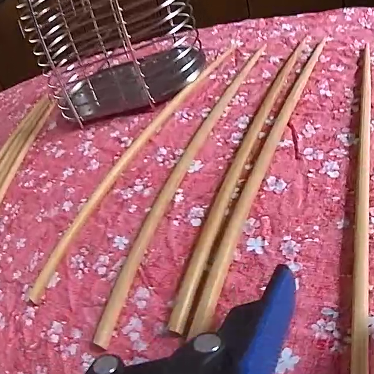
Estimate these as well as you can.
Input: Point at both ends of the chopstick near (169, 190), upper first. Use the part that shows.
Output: (264, 46) and (99, 346)
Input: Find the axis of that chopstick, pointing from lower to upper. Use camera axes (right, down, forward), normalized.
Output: x=0.41, y=-0.73, z=0.55
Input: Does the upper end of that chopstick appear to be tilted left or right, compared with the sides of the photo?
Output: Right.
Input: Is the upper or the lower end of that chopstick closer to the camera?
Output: Lower.
